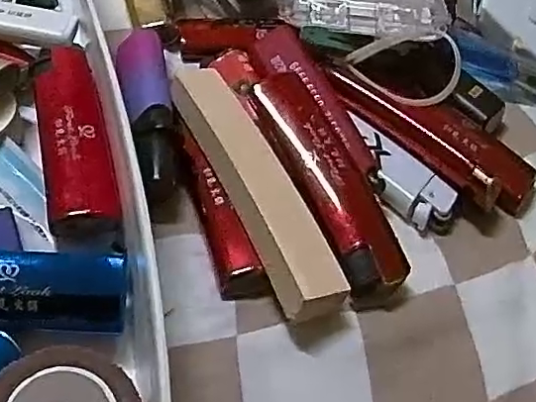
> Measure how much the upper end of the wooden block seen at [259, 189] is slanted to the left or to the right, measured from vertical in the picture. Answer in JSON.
{"direction": "left", "degrees": 29}
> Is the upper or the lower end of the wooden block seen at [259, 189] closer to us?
Lower
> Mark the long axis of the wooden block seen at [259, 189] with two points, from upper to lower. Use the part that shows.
[182, 66] and [323, 318]
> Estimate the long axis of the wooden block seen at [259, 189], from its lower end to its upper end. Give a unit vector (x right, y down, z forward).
x=-0.44, y=-0.73, z=0.52
